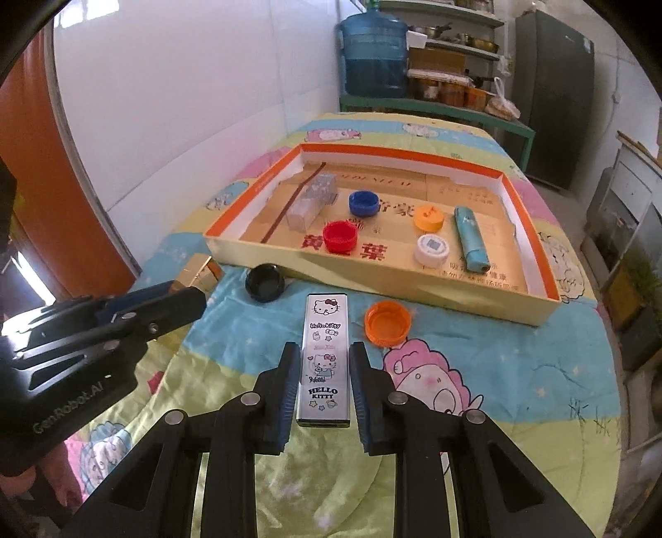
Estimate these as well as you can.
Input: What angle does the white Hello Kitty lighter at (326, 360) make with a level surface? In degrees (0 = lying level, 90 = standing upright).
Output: 1 deg
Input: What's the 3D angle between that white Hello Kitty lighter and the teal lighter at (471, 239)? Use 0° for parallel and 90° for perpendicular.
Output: 11 deg
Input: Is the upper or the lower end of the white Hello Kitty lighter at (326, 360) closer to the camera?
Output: The lower end
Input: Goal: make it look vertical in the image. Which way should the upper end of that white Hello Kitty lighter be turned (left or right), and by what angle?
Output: Turn it 1 deg left
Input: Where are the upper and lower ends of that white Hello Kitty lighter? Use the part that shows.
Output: (327, 293) and (325, 427)
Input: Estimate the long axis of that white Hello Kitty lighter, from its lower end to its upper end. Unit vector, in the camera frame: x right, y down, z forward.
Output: x=0.00, y=-0.71, z=0.70
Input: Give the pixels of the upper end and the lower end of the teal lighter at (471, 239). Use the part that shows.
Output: (460, 205) and (480, 274)
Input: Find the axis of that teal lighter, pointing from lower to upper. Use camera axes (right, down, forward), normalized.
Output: x=0.18, y=-0.76, z=0.62
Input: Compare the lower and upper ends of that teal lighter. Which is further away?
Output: The upper end
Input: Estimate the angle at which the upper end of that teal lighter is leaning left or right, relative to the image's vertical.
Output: 16 deg left
